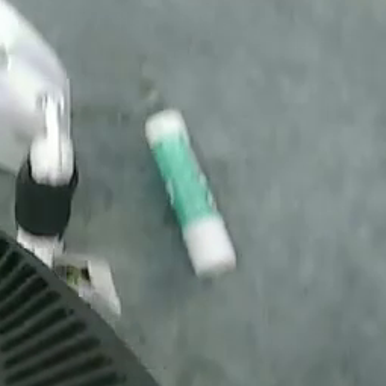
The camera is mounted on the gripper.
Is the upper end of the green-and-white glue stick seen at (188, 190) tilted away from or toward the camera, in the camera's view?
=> Away.
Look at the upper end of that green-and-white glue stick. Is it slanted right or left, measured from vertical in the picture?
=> Left.
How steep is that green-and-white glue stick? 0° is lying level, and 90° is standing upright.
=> 0 deg.
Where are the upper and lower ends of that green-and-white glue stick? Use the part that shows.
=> (156, 113) and (222, 272)
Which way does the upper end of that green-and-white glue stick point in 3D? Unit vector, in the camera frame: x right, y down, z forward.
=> [-0.33, -0.88, 0.34]
